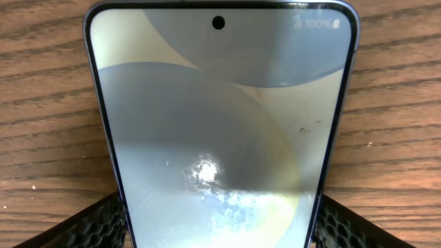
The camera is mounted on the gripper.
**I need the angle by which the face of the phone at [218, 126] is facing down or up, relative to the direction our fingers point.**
Up by 4°

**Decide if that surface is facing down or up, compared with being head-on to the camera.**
Down

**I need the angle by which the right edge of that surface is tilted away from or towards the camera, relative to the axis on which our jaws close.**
Towards by 1°

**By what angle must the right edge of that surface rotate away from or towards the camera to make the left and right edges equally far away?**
Turn it away from the camera by 2°

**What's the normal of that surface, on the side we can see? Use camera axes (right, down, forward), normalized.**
[-0.02, 0.38, -0.93]

